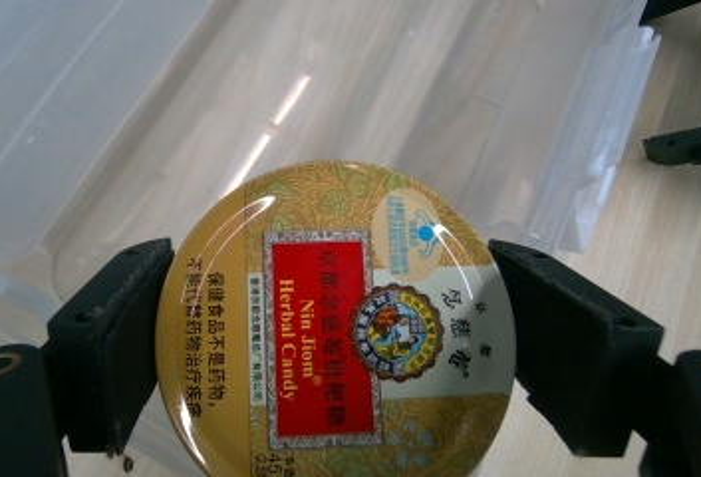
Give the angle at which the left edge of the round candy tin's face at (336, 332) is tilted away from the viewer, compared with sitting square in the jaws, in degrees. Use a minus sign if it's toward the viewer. -1
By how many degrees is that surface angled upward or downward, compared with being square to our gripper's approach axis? upward by 26°
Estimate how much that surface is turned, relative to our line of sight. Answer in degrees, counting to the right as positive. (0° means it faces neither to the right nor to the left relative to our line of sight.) 7
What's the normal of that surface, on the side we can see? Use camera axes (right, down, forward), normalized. [0.15, -0.16, -0.98]
